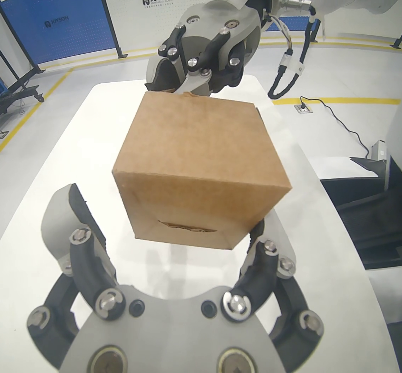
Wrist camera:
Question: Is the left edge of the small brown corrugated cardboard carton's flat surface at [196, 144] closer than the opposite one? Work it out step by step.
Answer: Normal (right, down, forward): (0.16, -0.61, -0.78)
Result: yes

